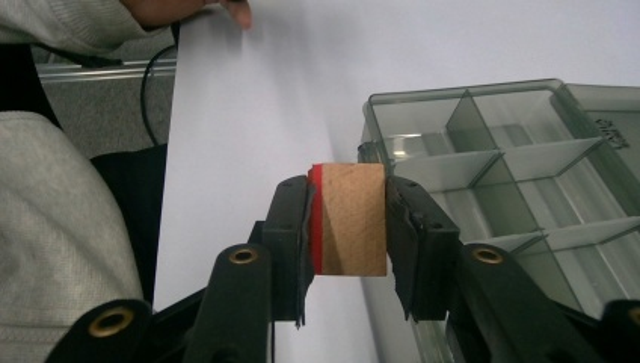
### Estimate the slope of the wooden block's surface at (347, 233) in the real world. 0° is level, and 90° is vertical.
30°

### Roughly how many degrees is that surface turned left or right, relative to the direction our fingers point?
right by 2°

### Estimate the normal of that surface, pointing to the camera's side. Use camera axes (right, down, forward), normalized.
x=0.03, y=0.00, z=-1.00

